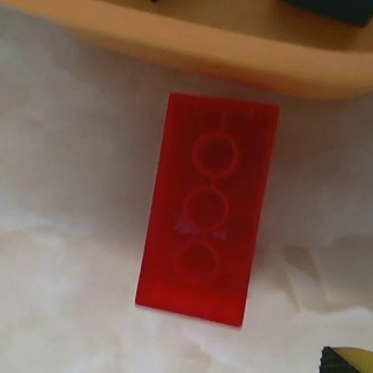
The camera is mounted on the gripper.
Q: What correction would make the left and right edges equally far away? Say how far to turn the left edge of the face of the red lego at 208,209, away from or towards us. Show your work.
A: Normal (right, down, forward): [-0.14, -0.03, -0.99]
Result: Turn it towards us by 5°.
